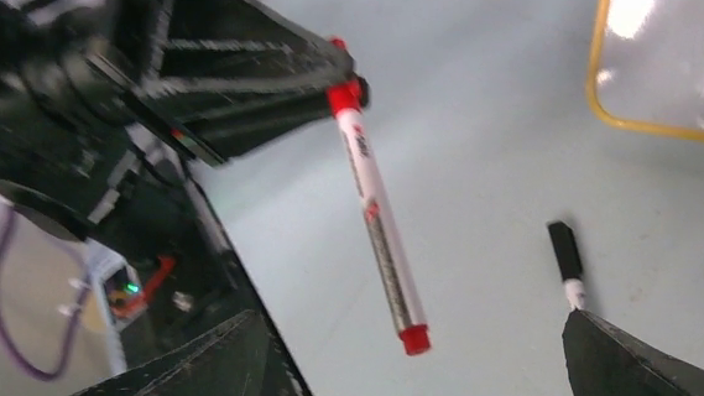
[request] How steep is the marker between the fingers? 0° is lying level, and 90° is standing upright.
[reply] 9 deg.
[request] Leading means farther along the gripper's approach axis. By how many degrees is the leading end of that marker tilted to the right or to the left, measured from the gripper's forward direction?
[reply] 16 deg left.
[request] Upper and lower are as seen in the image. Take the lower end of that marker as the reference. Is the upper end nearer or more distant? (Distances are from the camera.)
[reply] More distant.
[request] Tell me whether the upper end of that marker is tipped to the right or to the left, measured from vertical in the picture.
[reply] Left.
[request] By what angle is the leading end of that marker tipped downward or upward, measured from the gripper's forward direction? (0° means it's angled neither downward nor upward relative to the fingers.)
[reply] 13 deg up.
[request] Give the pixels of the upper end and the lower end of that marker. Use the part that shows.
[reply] <339, 83> and <418, 354>
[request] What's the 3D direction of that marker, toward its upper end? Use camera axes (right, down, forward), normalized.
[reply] [-0.22, -0.81, 0.55]
